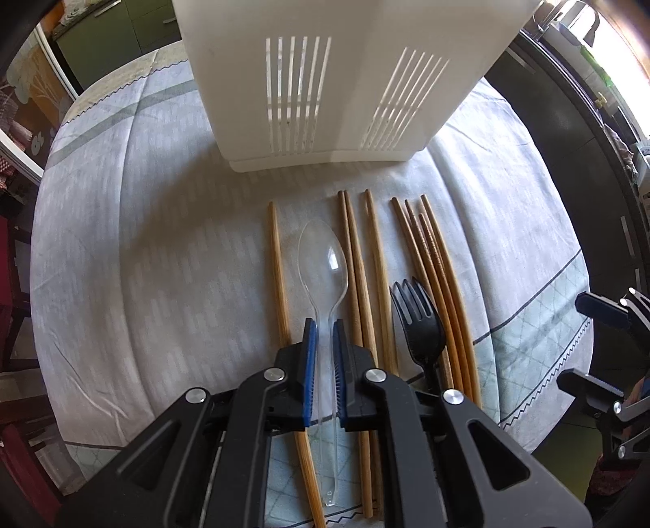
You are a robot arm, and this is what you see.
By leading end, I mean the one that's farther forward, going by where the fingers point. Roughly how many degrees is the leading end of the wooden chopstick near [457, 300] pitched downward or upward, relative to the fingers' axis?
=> 64° up
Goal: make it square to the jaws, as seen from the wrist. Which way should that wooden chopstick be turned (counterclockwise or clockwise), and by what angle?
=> turn it 17° CW
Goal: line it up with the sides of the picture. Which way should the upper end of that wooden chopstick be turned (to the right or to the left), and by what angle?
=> turn it 15° right
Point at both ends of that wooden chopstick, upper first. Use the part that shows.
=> [421, 195] and [478, 408]
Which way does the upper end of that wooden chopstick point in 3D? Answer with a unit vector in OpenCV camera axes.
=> (-0.26, -0.95, 0.19)
